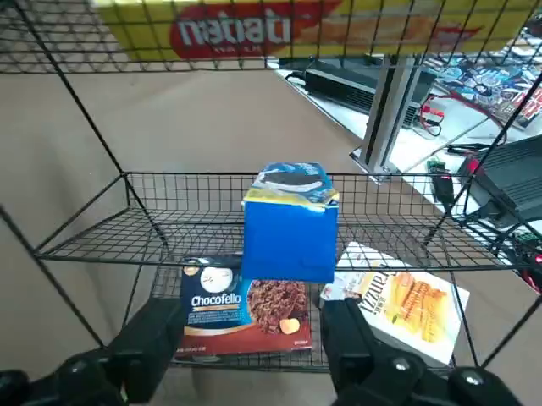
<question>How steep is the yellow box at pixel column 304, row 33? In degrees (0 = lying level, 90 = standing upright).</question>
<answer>1°</answer>
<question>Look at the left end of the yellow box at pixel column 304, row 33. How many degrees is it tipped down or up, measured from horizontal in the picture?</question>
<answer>down by 1°</answer>
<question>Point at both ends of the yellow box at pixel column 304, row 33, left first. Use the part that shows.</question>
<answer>column 102, row 35 and column 528, row 31</answer>
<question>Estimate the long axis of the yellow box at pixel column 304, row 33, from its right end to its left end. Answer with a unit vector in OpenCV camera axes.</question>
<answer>x=-1.00, y=-0.01, z=0.05</answer>
